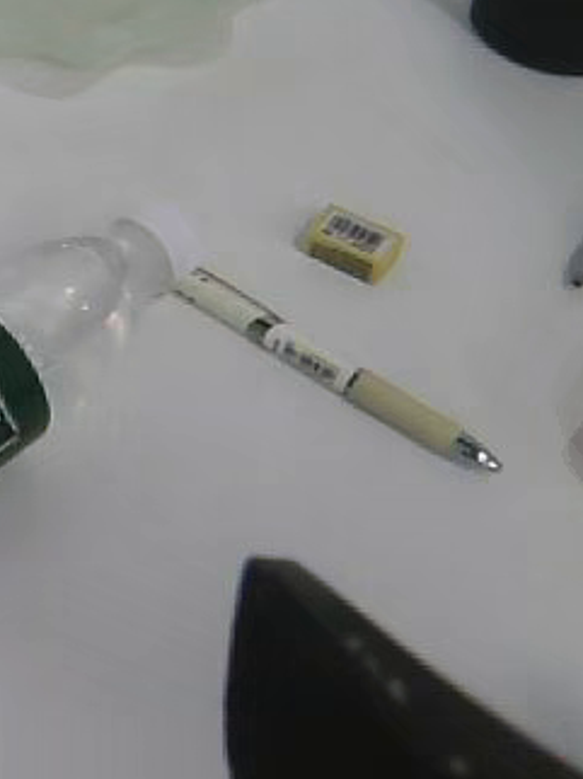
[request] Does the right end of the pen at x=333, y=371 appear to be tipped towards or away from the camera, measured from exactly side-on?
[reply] towards
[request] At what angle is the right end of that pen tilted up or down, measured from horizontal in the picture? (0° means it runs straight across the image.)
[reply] down by 32°
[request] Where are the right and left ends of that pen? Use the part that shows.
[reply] x=499, y=473 and x=182, y=278
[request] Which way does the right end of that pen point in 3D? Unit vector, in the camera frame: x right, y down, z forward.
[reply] (0.81, 0.54, -0.23)
